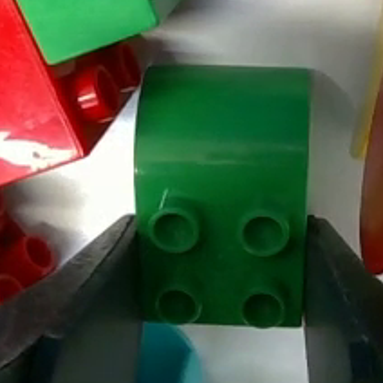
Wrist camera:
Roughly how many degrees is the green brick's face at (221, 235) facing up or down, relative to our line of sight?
down by 30°
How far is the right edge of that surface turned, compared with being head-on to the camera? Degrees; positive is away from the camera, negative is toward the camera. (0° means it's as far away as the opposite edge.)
-6
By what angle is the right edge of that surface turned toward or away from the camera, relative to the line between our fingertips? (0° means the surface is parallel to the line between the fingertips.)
toward the camera by 2°
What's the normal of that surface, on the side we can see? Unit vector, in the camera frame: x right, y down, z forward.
[-0.12, 0.44, -0.89]
